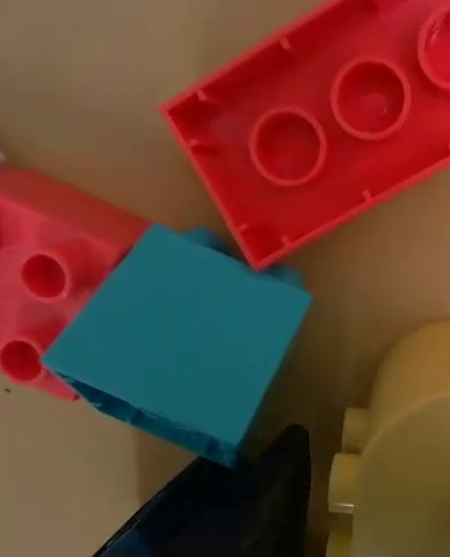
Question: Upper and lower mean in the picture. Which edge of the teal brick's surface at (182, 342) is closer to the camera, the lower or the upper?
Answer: Lower.

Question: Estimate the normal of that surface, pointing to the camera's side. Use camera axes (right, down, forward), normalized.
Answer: [-0.05, -0.37, -0.93]

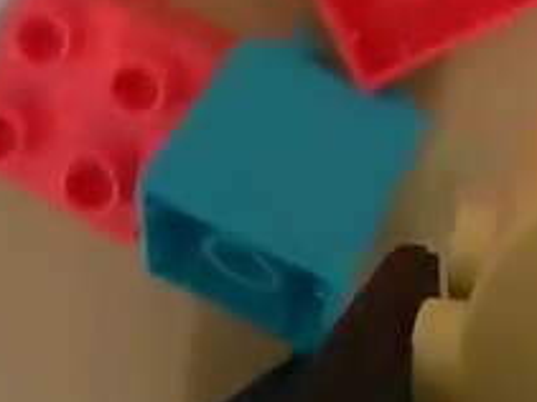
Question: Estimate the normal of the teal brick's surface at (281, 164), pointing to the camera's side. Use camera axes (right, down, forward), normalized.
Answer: [0.02, -0.31, -0.95]

